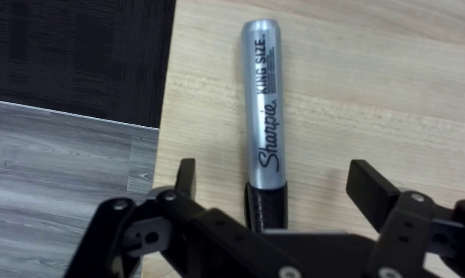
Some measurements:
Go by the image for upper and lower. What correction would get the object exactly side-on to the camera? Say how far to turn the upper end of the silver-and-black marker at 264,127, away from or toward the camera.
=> turn it away from the camera by 13 degrees
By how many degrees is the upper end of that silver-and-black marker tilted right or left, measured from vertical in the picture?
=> left by 2 degrees
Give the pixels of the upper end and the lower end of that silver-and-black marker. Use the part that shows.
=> 260,19 and 268,232
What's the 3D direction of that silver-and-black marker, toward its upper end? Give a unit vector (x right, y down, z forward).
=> [-0.06, -0.97, -0.23]
